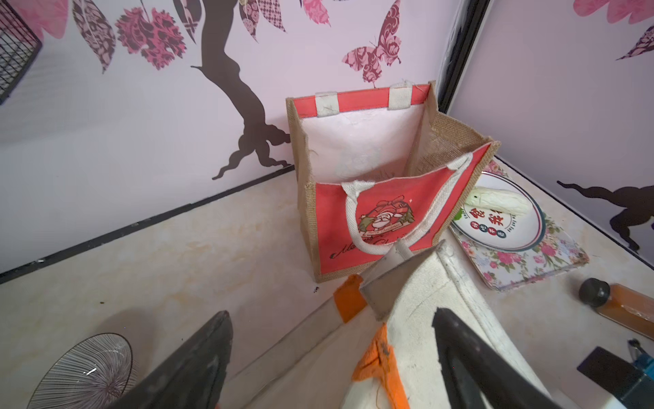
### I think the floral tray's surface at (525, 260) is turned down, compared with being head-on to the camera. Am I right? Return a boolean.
False

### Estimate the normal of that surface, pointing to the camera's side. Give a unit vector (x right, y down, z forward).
x=-0.03, y=-0.59, z=-0.81

